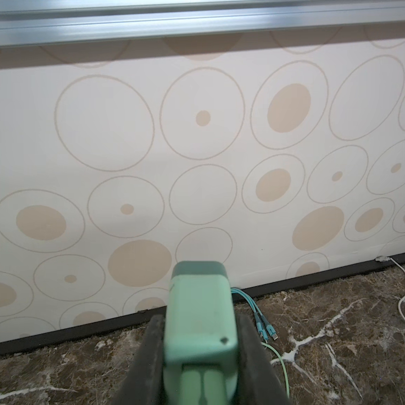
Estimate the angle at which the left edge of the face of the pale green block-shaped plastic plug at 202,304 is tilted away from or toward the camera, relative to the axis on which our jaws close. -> 0°
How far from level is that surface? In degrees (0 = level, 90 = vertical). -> 14°
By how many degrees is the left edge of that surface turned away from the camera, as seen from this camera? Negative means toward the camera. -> 0
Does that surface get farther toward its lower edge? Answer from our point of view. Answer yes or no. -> no
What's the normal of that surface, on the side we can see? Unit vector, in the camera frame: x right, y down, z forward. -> (0.00, -0.92, -0.40)
